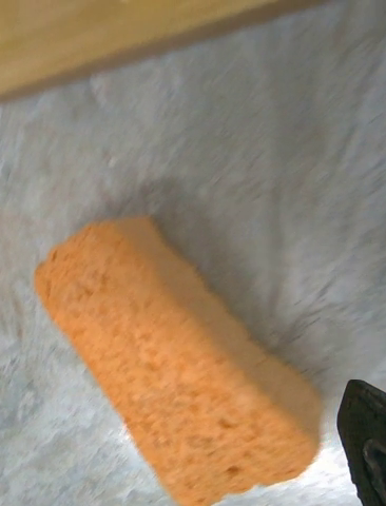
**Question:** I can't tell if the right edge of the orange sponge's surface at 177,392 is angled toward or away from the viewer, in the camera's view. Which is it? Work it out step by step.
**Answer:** Normal (right, down, forward): (-0.37, 0.03, -0.93)
Result: Toward.

